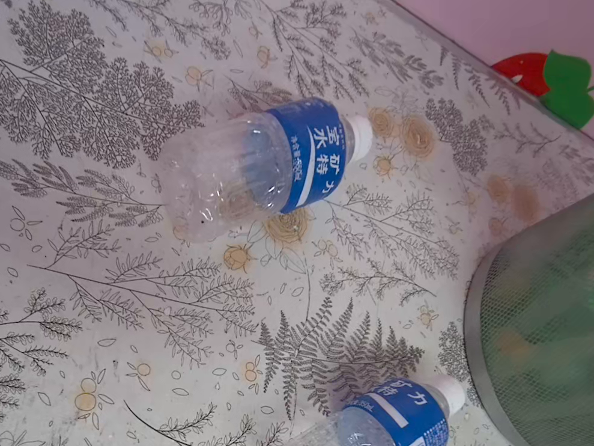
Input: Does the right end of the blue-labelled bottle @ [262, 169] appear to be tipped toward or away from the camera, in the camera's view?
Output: away from the camera
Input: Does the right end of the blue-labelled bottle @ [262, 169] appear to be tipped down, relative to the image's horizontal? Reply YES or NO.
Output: NO
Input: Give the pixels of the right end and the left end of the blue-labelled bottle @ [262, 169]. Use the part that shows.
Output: [369, 118] and [167, 214]
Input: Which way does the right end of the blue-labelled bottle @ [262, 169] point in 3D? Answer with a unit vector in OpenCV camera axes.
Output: x=0.76, y=-0.35, z=0.55
